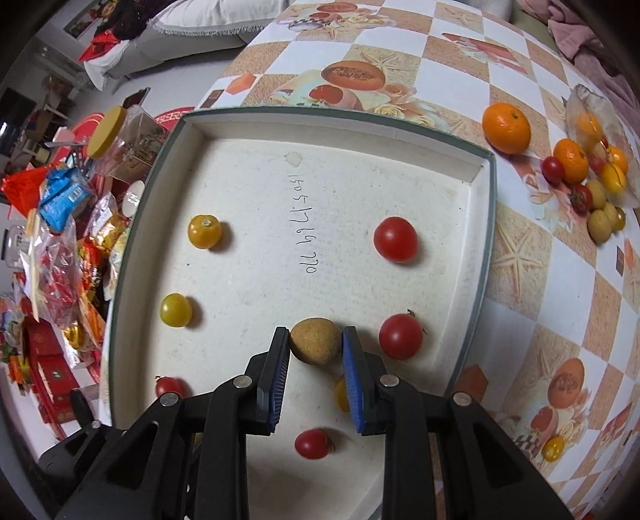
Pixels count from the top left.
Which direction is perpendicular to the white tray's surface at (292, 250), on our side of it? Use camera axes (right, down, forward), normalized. (-0.17, -0.15, -0.97)
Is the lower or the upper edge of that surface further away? upper
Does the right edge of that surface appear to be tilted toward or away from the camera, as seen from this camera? toward
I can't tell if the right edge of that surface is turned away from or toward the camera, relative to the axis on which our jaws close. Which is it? toward
